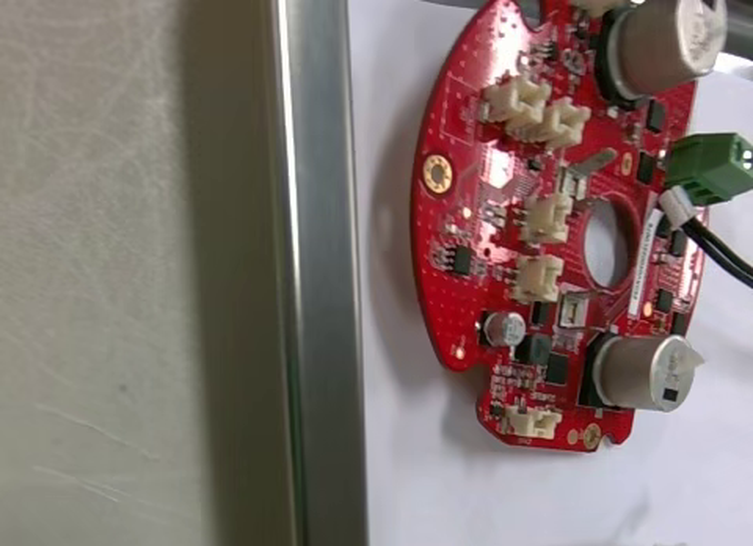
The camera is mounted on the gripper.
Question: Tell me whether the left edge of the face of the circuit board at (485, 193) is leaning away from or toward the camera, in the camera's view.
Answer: toward the camera

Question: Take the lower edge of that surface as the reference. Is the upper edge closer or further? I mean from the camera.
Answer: further

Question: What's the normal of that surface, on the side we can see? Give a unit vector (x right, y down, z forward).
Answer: x=0.48, y=-0.11, z=-0.87

